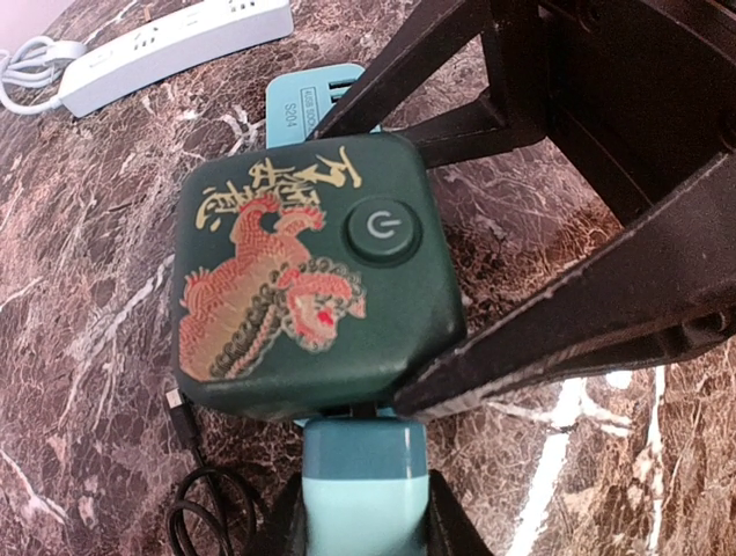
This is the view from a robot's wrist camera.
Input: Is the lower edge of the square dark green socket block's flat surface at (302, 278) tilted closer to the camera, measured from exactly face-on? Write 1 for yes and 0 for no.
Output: 1
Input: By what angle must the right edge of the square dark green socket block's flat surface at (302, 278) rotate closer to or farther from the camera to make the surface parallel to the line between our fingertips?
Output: 0 degrees
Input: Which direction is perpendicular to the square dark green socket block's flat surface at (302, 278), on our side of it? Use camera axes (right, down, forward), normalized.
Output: [0.00, -0.40, -0.92]
